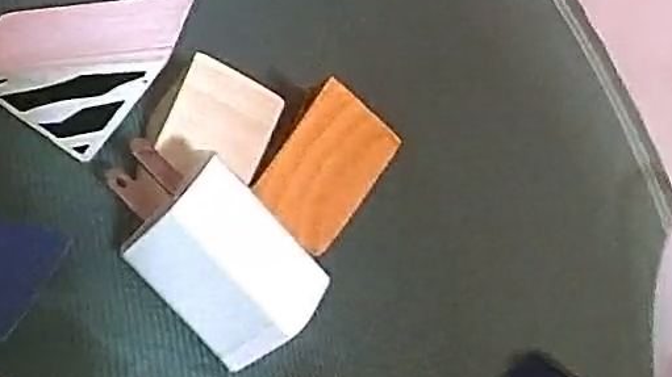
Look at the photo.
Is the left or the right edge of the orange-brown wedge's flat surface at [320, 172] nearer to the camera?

The left edge.

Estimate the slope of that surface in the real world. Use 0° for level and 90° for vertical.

46 deg.

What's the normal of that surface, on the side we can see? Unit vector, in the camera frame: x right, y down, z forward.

(0.26, 0.04, -0.96)

